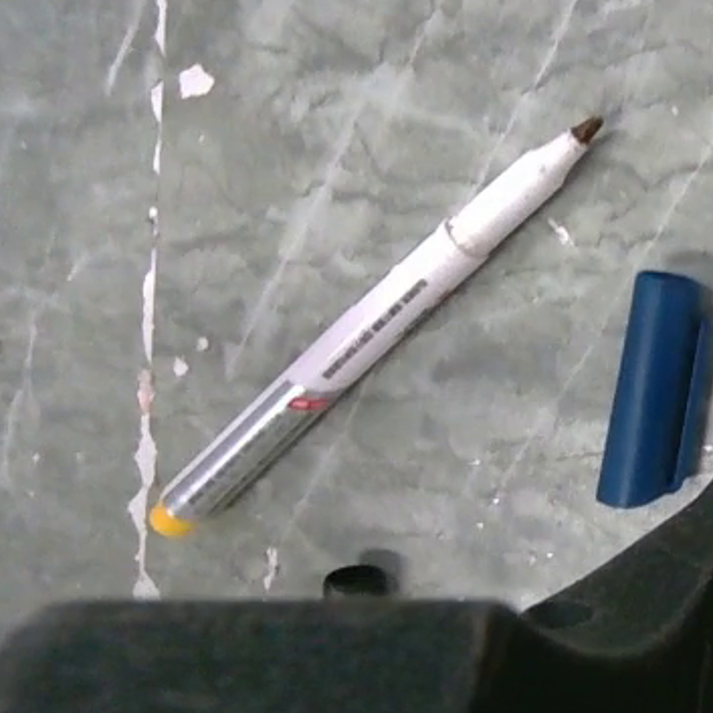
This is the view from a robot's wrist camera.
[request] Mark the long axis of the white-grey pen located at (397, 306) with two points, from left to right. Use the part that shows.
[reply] (157, 534) and (600, 115)
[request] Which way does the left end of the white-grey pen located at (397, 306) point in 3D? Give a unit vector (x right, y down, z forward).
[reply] (-0.54, 0.57, 0.62)
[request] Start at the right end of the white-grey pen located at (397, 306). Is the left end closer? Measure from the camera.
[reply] No.
